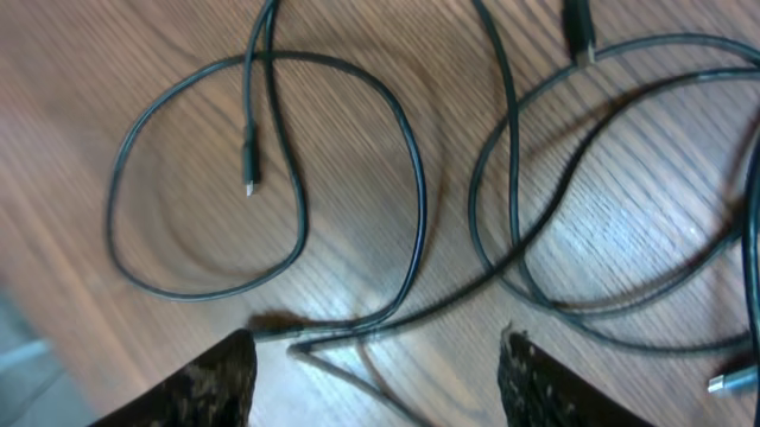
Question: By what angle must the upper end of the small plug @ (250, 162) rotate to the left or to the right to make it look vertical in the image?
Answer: Turn it right by 1 degree.

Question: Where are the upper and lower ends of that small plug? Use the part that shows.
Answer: (250, 127) and (251, 196)

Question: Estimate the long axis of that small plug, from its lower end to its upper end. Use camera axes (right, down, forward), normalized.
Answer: [-0.02, -1.00, -0.01]

